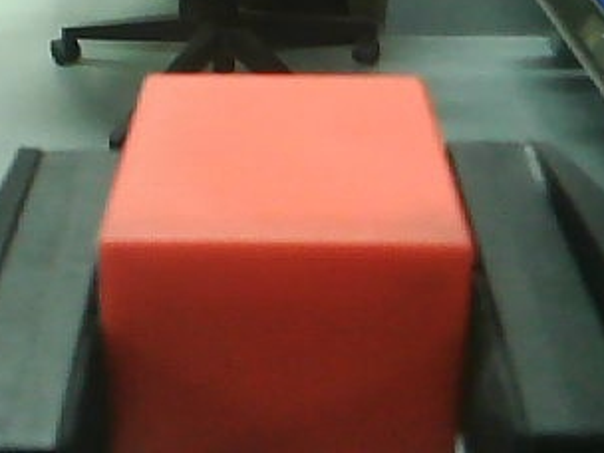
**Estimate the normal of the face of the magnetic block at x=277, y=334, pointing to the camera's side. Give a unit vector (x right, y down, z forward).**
[0.07, 0.57, -0.82]

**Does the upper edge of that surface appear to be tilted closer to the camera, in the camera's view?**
Yes

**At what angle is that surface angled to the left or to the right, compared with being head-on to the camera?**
3° right

